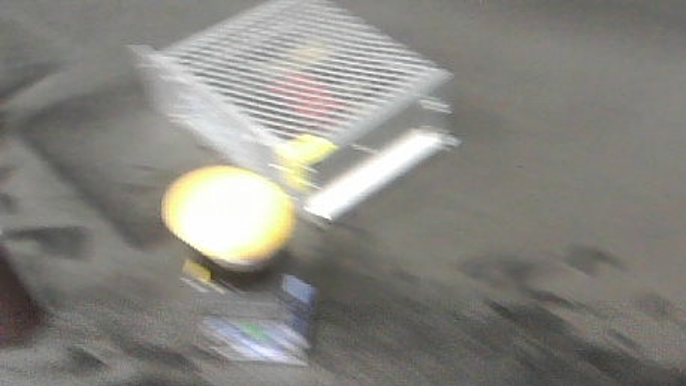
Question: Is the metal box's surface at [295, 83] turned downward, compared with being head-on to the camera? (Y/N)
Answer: N

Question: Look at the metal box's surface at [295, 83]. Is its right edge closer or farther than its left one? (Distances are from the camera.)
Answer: closer

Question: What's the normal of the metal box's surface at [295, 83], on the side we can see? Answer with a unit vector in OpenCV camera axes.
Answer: [-0.07, -0.71, -0.70]

